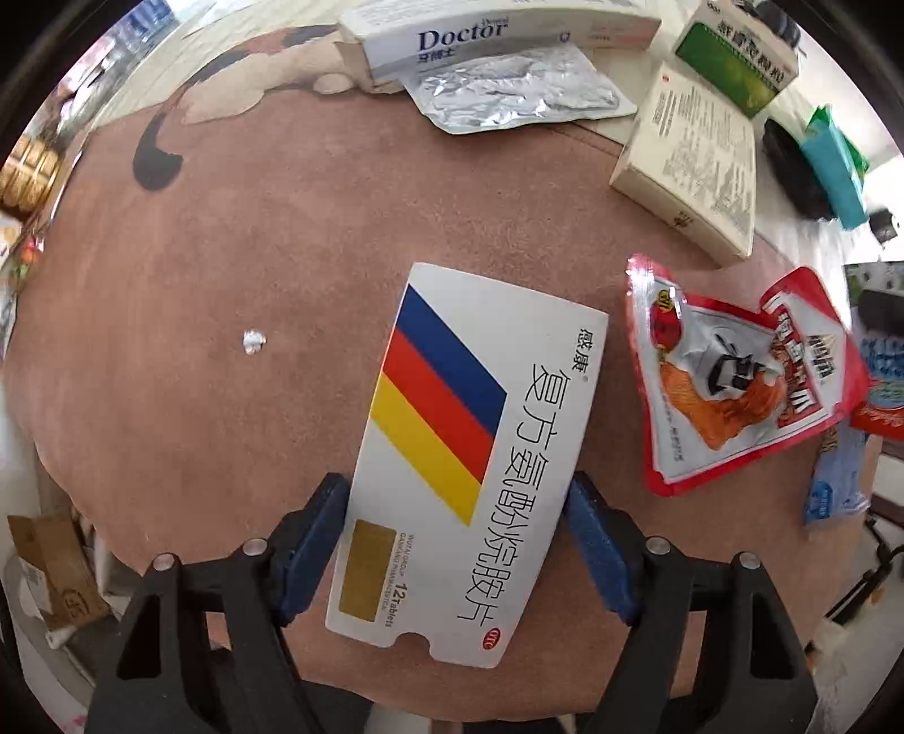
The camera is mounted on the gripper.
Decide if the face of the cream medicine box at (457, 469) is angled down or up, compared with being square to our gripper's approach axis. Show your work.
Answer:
Normal (right, down, forward): x=-0.04, y=-0.12, z=-0.99
Fingers: x=0.00, y=-0.23, z=0.97
Result: up
